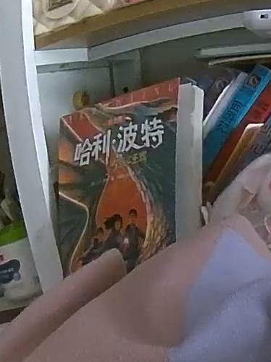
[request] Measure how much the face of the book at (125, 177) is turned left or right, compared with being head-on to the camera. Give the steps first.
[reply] Normal (right, down, forward): [-0.65, -0.04, -0.76]
Result: Left by 41 degrees
